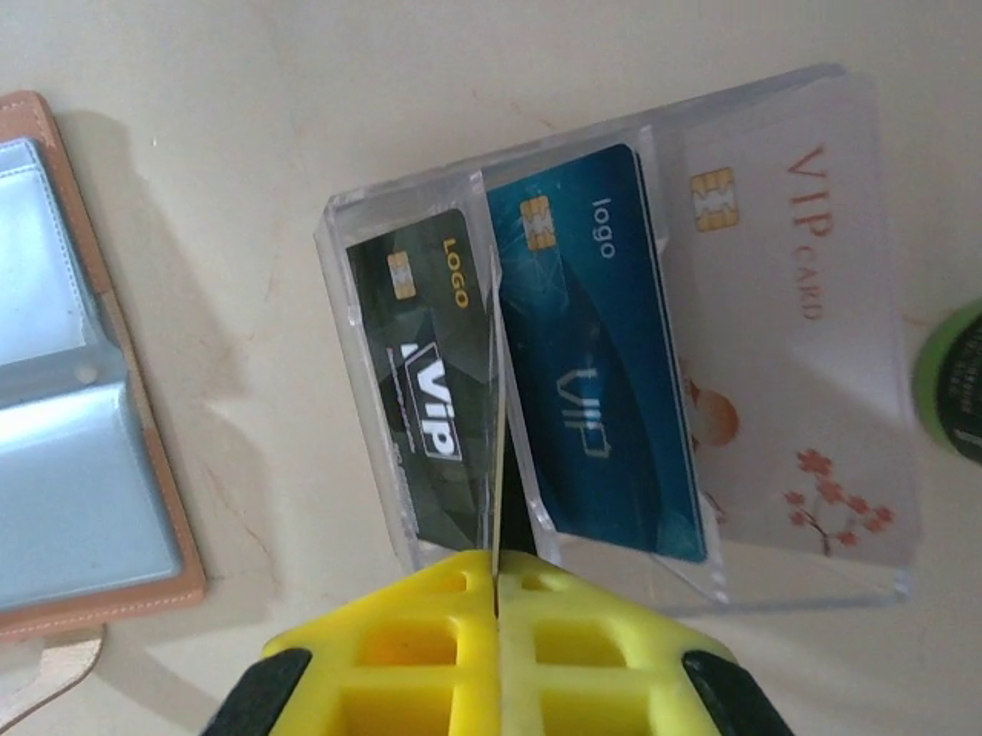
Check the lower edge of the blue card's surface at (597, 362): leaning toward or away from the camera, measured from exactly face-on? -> away
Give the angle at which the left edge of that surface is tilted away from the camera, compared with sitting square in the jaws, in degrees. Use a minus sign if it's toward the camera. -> 42
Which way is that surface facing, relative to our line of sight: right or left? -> left
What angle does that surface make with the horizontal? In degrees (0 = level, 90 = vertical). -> 40 deg
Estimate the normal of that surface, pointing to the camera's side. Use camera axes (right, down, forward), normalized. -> [-0.67, 0.25, -0.70]
